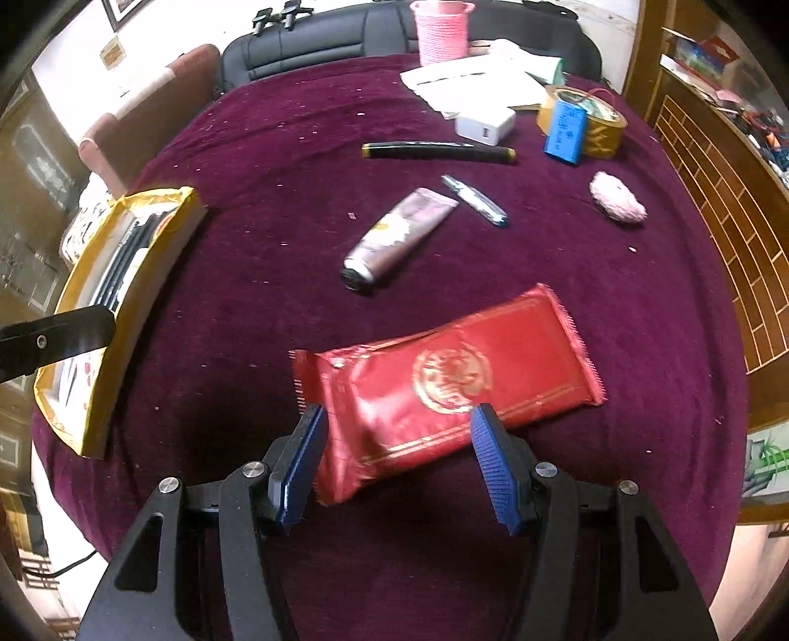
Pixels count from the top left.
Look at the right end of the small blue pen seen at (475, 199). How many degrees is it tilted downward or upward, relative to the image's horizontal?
Downward by 36°.

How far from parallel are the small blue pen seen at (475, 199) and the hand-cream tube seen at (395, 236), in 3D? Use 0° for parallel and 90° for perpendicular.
76°.

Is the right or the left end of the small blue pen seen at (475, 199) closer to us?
The right end.

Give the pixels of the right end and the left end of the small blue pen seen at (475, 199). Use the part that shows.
(507, 224) and (441, 176)

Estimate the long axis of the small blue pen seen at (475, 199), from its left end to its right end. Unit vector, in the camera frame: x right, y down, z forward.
[0.63, 0.69, -0.36]

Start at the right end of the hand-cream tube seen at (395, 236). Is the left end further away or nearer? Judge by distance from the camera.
Nearer.

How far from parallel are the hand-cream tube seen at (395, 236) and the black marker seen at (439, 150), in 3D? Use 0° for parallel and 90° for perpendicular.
61°.

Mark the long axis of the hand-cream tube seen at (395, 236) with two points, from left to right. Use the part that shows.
(344, 285) and (447, 190)

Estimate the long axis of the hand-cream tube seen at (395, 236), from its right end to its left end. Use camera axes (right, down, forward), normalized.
[-0.61, 0.70, -0.38]

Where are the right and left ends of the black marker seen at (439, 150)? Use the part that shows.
(516, 157) and (361, 151)

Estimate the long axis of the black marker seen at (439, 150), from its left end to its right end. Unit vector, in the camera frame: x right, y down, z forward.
[0.99, 0.08, -0.15]

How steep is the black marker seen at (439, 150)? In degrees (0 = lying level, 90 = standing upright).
0°.

